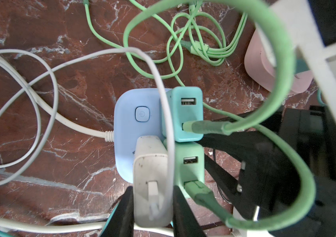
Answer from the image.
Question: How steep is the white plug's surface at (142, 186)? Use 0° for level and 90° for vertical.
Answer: 7°

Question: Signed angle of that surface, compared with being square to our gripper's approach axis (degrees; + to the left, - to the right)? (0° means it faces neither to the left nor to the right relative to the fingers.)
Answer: -10

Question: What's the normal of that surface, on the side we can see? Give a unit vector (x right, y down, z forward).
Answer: (0.26, -0.09, -0.96)

